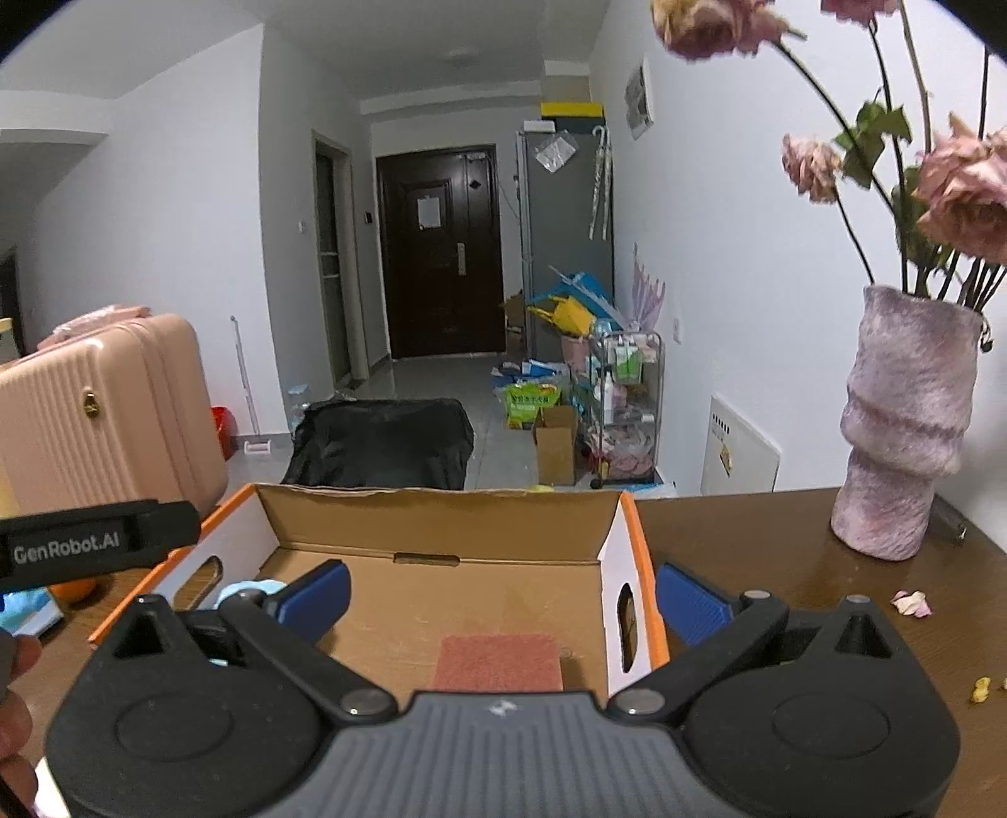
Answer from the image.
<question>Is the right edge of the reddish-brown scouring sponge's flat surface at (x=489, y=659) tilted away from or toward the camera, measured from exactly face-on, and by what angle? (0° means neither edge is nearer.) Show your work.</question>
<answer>Normal (right, down, forward): (-0.05, -0.97, -0.22)
Result: 5° toward</answer>
